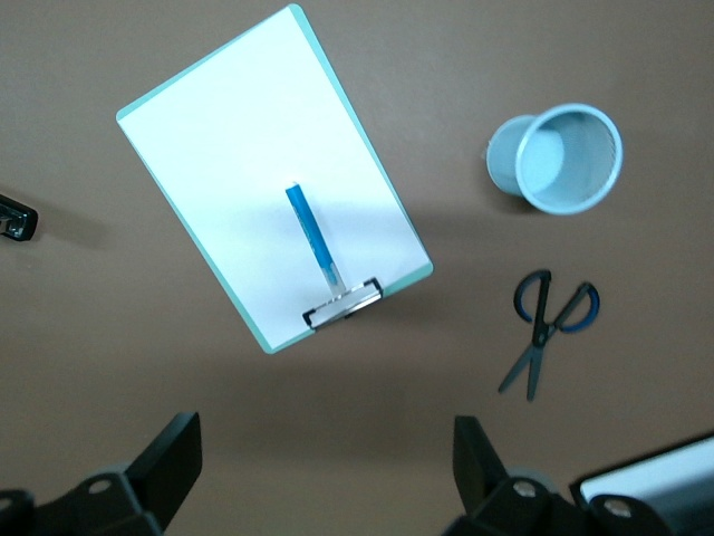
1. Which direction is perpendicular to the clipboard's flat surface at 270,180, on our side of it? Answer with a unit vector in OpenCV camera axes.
x=-0.02, y=0.25, z=-0.97
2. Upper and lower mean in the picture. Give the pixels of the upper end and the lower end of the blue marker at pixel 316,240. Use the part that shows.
291,185 and 340,295
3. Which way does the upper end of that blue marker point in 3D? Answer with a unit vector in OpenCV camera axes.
x=-0.37, y=-0.88, z=-0.29
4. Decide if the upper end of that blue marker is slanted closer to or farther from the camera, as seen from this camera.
Closer.
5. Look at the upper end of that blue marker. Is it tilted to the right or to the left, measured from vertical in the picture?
Left.
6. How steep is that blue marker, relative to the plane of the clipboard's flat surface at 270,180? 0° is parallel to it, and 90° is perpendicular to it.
4 degrees.
